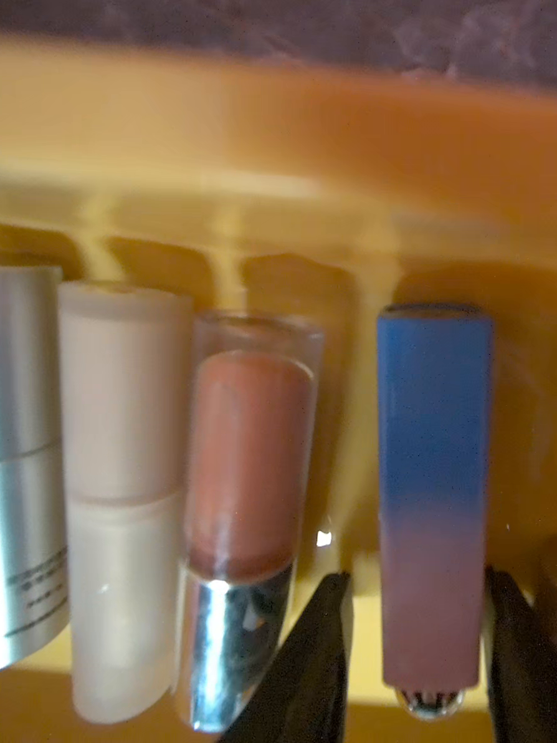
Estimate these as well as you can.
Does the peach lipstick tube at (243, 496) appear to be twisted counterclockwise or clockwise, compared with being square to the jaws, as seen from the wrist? Clockwise
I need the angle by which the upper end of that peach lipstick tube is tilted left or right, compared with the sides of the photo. 6 deg right
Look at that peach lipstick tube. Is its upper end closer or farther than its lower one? Closer
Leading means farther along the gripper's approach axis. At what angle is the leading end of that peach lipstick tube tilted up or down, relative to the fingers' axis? 74 deg up
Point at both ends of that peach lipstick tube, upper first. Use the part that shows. (263, 314) and (217, 732)
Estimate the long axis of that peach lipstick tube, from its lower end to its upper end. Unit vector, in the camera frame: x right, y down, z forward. x=0.11, y=-0.96, z=-0.25
